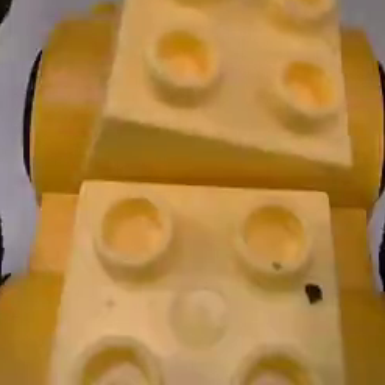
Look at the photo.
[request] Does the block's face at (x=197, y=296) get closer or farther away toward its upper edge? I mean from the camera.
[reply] farther away
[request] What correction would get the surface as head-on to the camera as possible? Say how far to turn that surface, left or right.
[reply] turn it 2 degrees left
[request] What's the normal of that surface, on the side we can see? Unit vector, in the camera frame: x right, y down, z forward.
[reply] x=0.04, y=-0.42, z=-0.91
